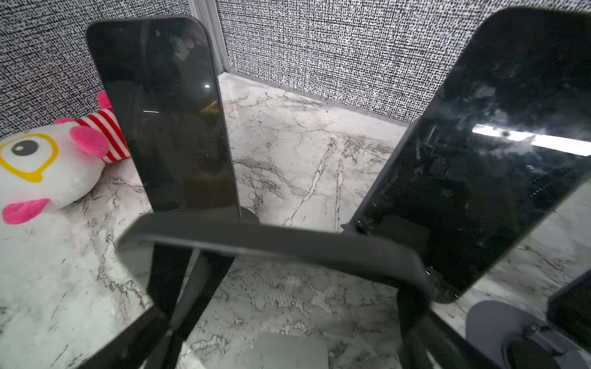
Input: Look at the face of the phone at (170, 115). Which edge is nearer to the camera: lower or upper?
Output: upper
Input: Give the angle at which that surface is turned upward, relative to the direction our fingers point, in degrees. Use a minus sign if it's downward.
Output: -1
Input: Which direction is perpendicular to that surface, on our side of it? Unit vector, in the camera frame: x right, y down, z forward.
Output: (0.05, 0.50, -0.87)
